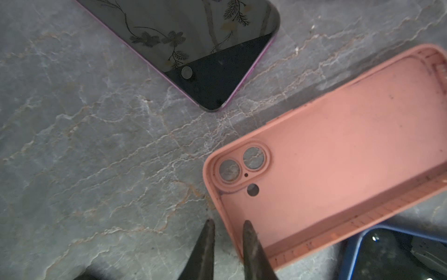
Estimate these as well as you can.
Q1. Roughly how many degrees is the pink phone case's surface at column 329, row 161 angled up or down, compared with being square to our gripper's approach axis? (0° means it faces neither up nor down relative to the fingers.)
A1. up by 26°

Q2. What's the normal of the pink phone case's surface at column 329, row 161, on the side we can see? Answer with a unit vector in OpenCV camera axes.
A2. [-0.10, 0.02, -0.99]

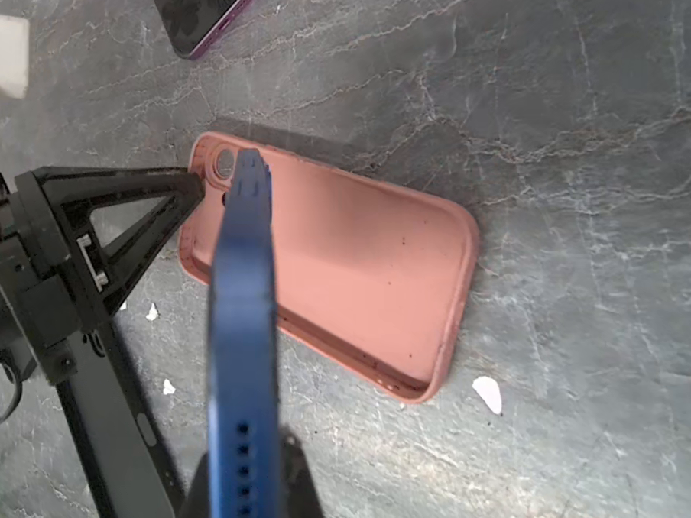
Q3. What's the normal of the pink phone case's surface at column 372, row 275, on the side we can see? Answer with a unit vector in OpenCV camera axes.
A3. [-0.50, 0.07, -0.86]

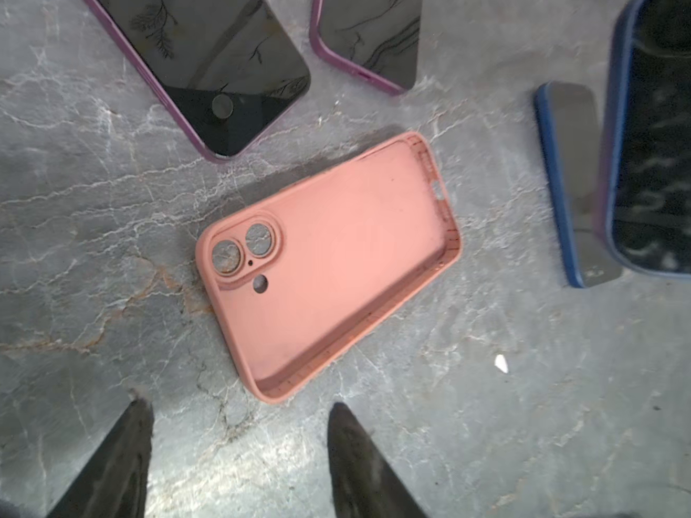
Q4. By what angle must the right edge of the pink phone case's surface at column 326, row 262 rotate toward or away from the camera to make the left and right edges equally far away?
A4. turn it toward the camera by 38°

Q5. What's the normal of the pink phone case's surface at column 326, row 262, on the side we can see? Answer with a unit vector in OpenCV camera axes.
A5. [0.65, -0.05, -0.76]

